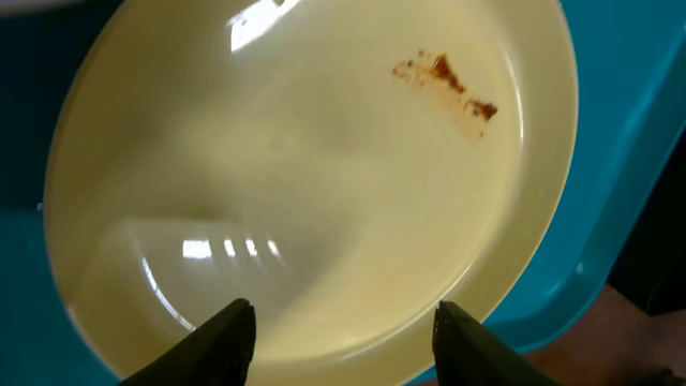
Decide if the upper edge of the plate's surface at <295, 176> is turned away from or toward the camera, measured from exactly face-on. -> toward
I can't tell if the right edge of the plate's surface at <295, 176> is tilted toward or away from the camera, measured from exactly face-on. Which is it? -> away
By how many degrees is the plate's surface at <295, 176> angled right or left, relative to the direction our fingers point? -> right by 24 degrees
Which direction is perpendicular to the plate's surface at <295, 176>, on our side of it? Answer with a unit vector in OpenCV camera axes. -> (0.40, 0.35, -0.85)
